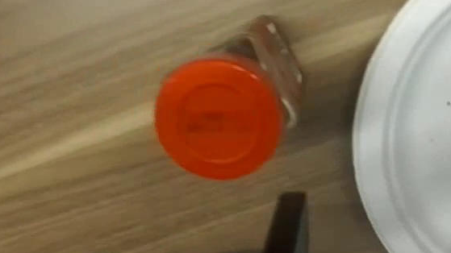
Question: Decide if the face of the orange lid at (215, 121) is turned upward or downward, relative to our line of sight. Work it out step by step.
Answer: Normal (right, down, forward): [-0.17, 0.29, -0.94]
Result: down

